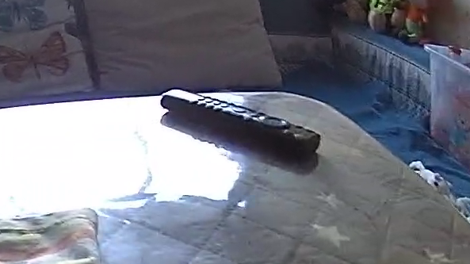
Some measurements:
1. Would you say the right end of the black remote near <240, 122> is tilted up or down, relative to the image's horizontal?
down
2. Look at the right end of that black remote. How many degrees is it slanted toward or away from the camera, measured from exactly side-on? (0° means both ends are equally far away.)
toward by 27°
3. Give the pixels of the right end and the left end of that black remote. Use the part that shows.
<318, 149> and <161, 99>
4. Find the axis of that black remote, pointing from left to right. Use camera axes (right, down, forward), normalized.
[0.86, 0.23, -0.46]
